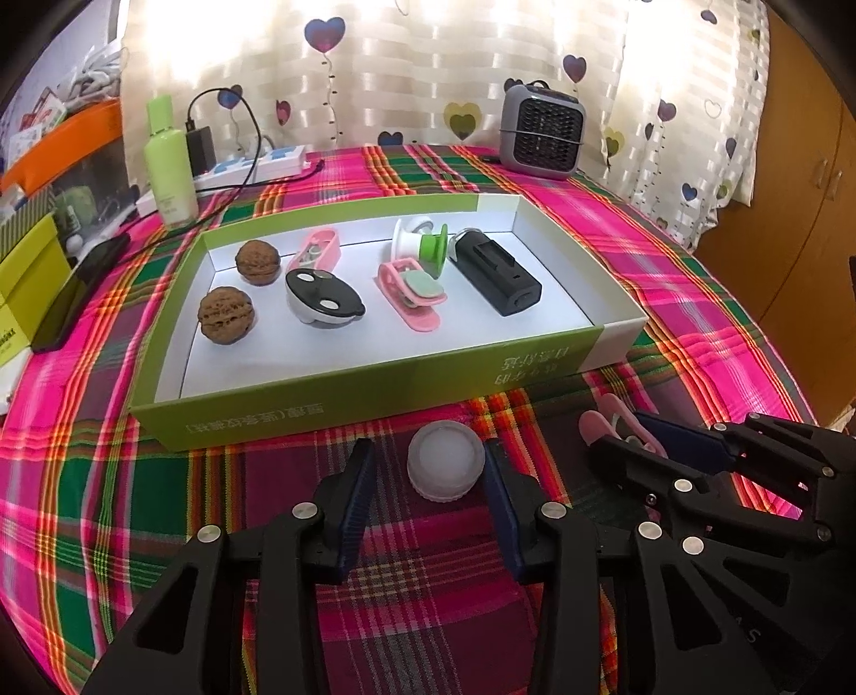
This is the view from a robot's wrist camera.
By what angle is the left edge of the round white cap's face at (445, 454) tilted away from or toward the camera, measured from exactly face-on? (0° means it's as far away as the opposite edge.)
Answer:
5 degrees toward the camera
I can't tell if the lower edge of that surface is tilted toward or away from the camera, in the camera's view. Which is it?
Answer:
toward the camera
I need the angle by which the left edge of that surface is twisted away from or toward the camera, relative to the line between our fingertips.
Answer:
1 degree toward the camera
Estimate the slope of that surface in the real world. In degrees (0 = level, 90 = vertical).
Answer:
8 degrees
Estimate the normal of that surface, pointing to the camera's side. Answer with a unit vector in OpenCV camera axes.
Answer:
x=0.03, y=-0.56, z=-0.83
